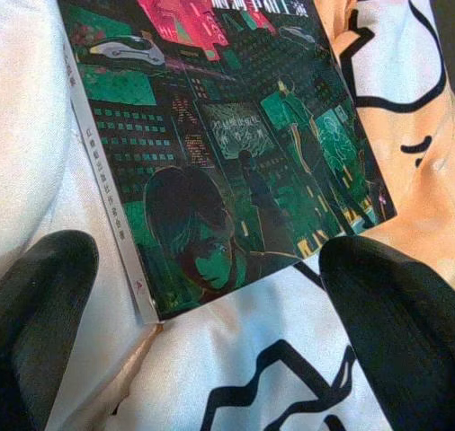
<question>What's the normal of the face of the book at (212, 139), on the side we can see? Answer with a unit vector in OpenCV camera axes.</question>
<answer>[0.59, -0.24, -0.77]</answer>
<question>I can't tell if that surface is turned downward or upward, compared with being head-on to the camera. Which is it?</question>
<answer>Upward</answer>
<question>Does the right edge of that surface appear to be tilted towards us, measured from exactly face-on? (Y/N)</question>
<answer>N</answer>
